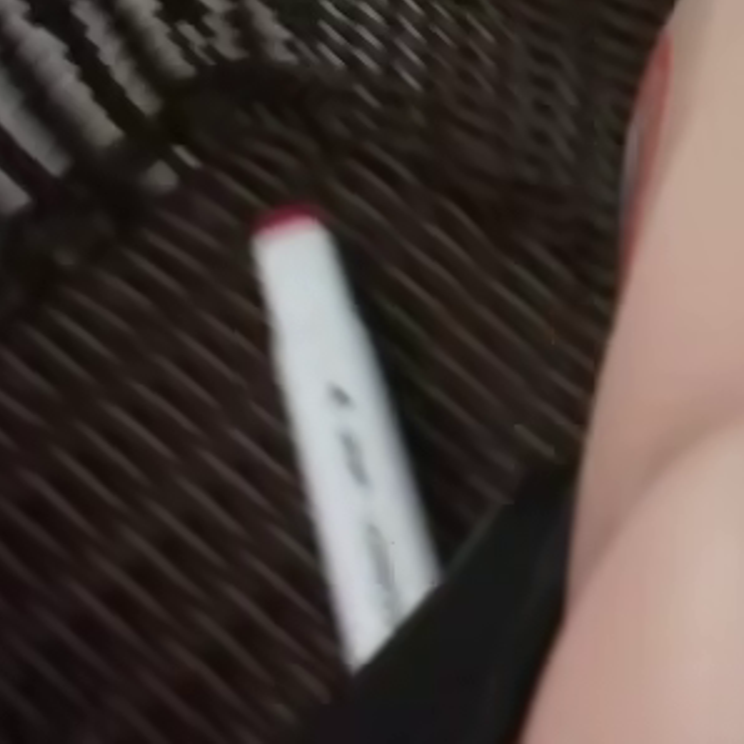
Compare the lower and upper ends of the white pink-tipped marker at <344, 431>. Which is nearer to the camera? lower
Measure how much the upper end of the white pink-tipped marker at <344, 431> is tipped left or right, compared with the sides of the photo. 15 deg left
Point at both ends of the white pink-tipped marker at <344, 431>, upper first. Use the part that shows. <285, 217> and <404, 654>
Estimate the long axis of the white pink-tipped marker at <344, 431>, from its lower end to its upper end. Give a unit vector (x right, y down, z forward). (-0.25, -0.81, 0.53)
